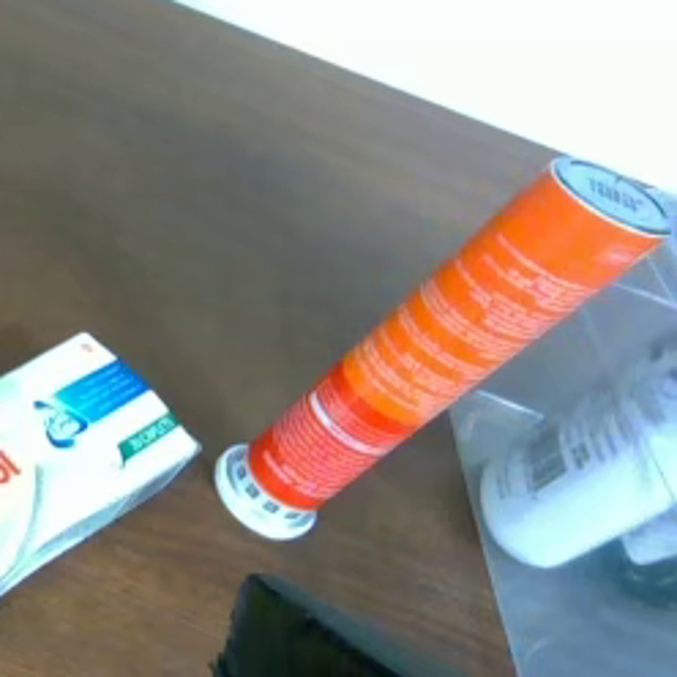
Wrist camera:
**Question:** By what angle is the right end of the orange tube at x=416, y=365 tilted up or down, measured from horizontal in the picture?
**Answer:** Up by 39 degrees

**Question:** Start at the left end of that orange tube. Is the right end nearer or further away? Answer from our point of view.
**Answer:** Nearer

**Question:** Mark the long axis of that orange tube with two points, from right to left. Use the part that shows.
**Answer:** x=638, y=186 and x=235, y=513

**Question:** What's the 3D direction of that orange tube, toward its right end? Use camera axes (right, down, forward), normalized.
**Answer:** [0.58, -0.62, -0.53]

